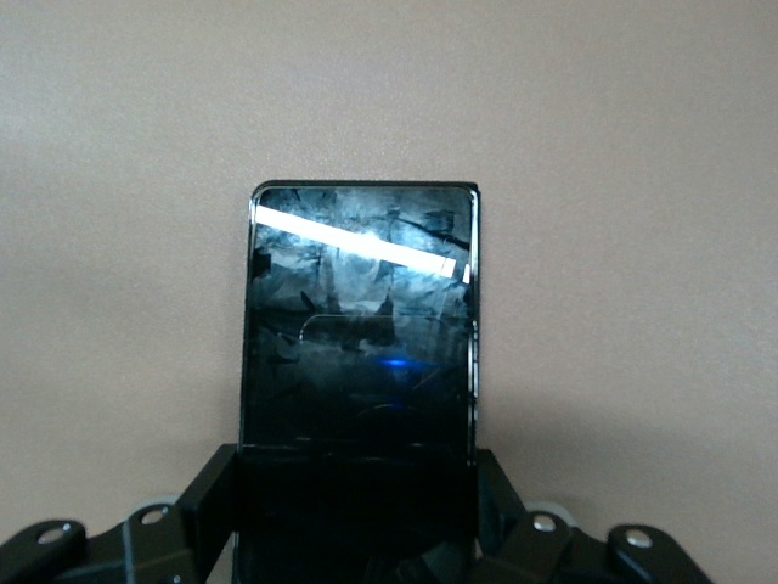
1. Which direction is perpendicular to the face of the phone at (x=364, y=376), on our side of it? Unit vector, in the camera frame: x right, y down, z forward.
[-0.03, -0.09, -1.00]
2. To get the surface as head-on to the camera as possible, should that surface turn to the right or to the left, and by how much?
turn it right by 5°
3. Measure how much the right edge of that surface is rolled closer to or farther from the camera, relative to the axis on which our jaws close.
closer by 2°
